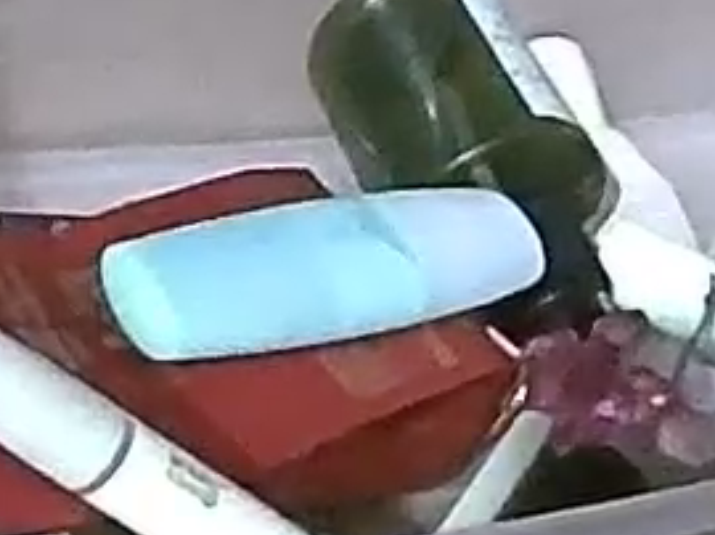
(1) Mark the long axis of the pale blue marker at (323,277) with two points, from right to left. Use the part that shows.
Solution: (543,239) and (103,312)
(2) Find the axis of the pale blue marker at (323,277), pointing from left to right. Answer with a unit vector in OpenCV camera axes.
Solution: [0.82, -0.13, 0.56]
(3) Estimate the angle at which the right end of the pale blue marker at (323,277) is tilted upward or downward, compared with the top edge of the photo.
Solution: 9° upward
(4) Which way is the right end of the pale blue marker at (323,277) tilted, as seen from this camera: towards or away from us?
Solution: away from us
